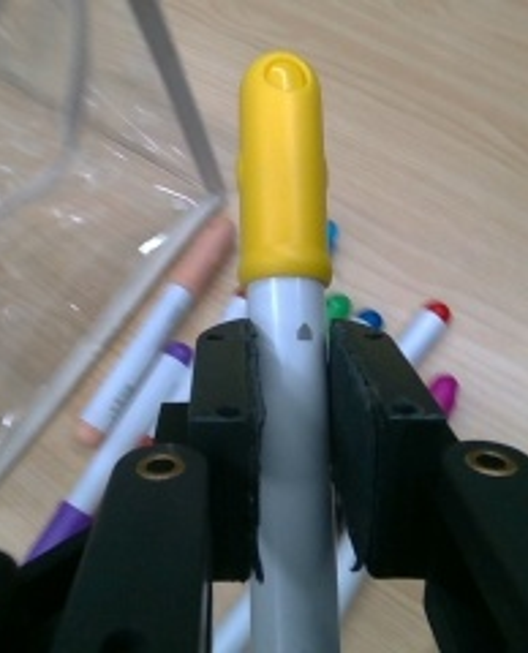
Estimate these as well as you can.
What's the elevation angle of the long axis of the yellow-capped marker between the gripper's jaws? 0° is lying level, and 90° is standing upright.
11°

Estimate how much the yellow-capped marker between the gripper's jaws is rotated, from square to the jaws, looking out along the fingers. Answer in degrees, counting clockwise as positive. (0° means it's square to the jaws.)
-2

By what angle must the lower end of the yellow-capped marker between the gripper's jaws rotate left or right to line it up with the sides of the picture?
turn it left by 3°

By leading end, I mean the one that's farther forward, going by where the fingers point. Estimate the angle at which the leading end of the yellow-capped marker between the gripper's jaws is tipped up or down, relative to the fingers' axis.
up by 60°

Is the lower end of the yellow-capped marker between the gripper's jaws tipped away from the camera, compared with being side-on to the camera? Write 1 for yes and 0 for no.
0

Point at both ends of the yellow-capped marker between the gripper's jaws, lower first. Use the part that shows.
x=287, y=285 and x=276, y=52

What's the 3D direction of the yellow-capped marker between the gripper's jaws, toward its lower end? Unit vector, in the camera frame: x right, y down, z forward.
x=0.04, y=0.98, z=-0.21

